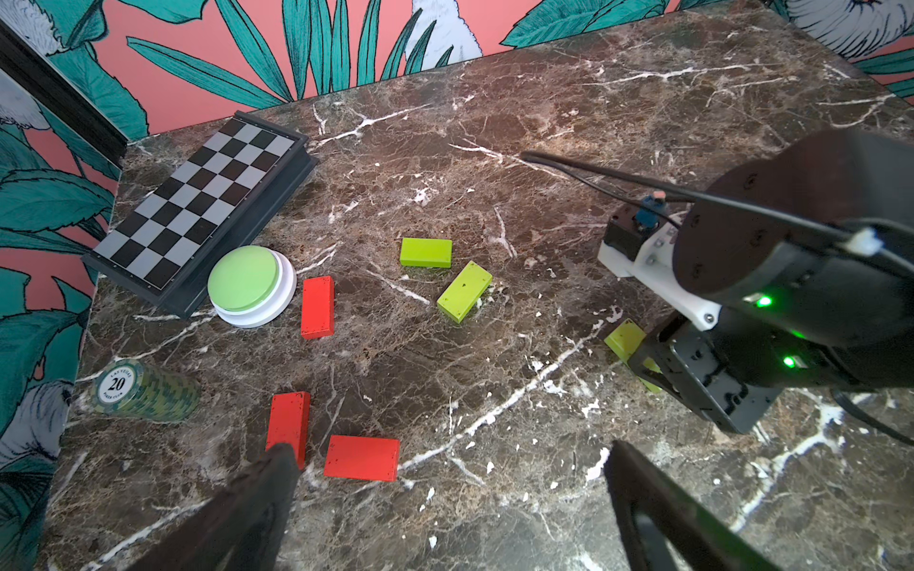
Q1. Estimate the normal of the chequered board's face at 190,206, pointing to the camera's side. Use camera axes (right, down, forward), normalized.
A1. x=0.01, y=-0.45, z=-0.89

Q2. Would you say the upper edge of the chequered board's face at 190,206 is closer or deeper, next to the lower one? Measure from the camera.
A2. deeper

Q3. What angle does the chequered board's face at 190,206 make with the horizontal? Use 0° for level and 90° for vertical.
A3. 1°

